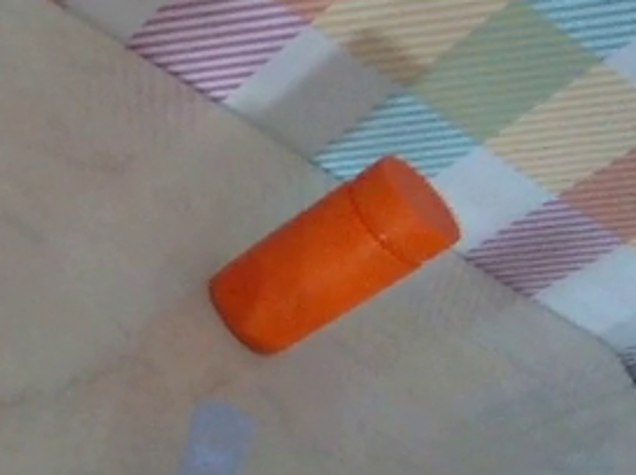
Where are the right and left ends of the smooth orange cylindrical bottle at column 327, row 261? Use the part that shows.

column 434, row 190 and column 228, row 327

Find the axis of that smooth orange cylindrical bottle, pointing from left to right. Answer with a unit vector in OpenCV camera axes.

[0.74, -0.56, -0.37]

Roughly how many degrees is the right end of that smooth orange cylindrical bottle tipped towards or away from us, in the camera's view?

Towards us by 22°.

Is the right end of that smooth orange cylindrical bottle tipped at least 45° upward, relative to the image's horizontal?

No.

